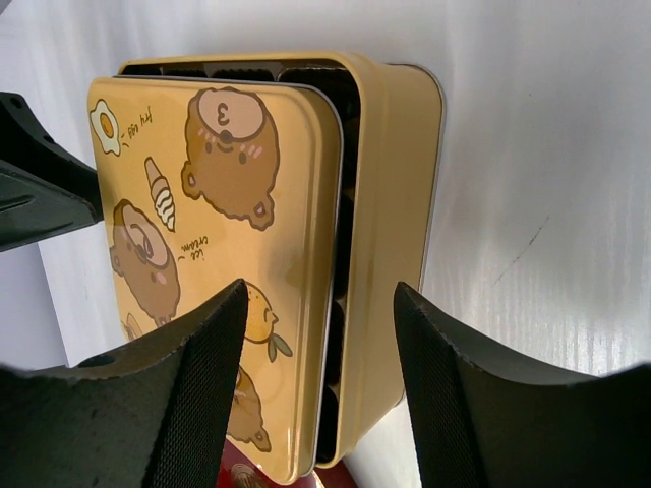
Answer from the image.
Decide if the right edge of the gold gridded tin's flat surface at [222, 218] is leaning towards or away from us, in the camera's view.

Towards

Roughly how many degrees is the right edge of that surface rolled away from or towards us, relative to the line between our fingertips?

Towards by 39°

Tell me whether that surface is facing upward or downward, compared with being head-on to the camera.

Down

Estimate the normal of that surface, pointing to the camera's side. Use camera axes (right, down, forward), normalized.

(-0.64, 0.22, -0.74)

